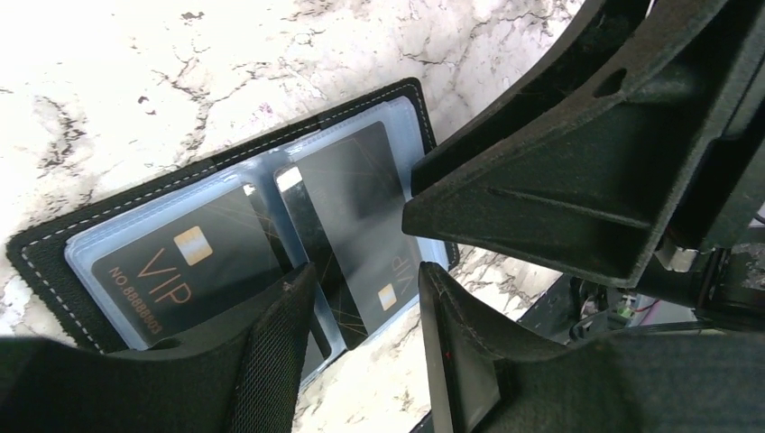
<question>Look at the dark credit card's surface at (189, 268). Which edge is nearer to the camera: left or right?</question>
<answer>Left.</answer>
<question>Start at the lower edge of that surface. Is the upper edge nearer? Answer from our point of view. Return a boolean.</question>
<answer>True</answer>
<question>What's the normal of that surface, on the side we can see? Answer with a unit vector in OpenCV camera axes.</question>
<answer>x=0.65, y=0.14, z=-0.75</answer>
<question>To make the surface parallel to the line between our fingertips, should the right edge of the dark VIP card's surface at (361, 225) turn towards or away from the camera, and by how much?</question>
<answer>Turn it towards the camera by 37 deg.</answer>
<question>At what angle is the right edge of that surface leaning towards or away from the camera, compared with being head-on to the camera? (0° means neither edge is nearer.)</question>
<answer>Away by 34 deg.</answer>
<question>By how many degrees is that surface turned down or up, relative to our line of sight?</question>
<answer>Down by 9 deg.</answer>
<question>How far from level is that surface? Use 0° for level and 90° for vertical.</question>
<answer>3 deg.</answer>
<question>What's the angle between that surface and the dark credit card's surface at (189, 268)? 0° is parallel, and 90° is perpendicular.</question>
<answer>4 deg.</answer>
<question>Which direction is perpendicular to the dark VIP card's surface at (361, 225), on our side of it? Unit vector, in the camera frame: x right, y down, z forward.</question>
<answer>x=0.60, y=0.12, z=-0.79</answer>
